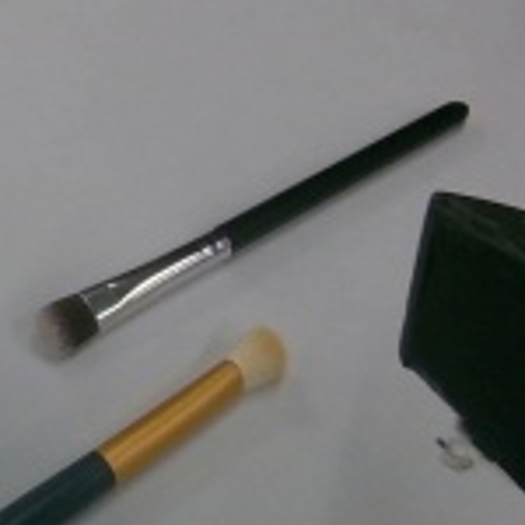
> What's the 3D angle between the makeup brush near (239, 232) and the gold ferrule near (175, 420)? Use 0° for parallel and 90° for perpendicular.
2 degrees
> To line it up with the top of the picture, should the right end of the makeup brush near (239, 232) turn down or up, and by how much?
turn it down by 29 degrees
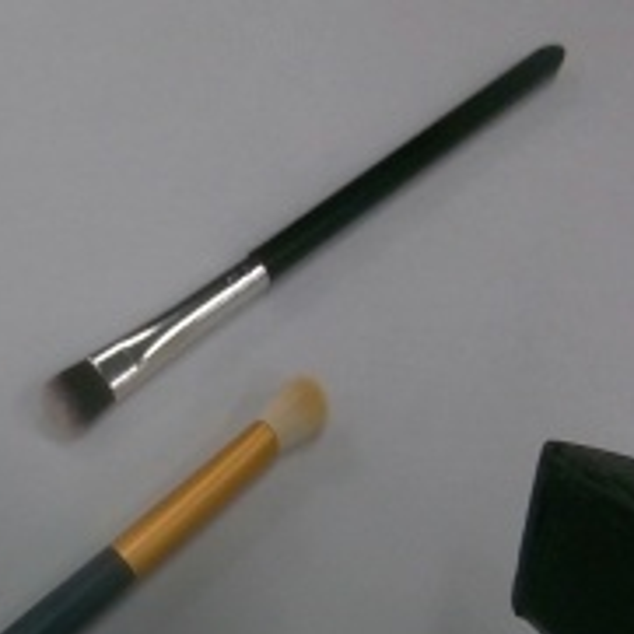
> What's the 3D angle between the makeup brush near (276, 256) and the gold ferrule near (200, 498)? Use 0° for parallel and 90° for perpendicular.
2 degrees
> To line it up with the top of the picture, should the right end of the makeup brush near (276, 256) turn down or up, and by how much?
turn it down by 36 degrees
